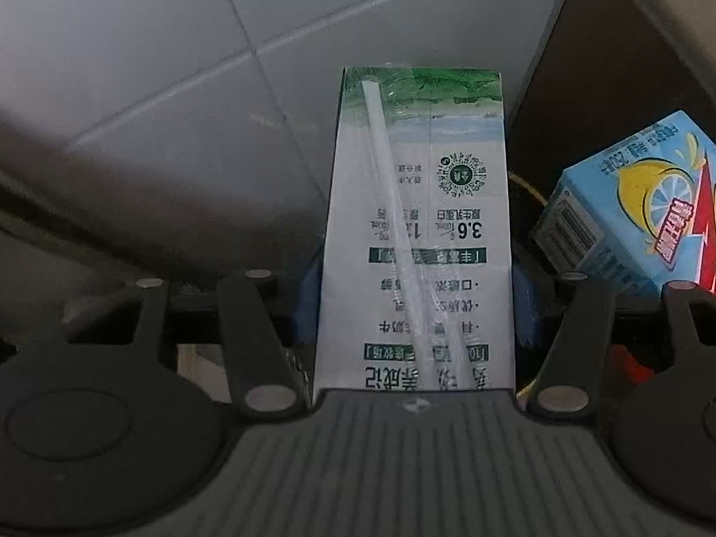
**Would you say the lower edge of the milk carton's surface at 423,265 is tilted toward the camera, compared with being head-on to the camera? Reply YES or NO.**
YES

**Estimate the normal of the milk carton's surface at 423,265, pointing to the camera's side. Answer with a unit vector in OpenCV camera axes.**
(-0.13, -0.32, -0.94)

